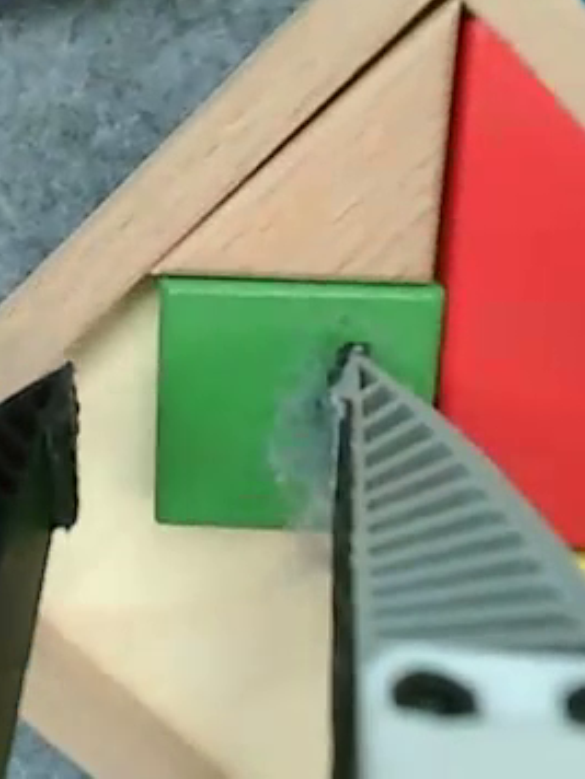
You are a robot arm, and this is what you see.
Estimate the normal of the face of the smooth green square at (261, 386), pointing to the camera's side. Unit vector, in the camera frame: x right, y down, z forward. [0.07, 0.40, -0.92]
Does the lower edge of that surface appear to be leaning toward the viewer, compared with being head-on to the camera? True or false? false
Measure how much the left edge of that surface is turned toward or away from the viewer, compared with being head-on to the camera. toward the viewer by 3°
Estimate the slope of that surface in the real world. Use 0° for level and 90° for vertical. 1°
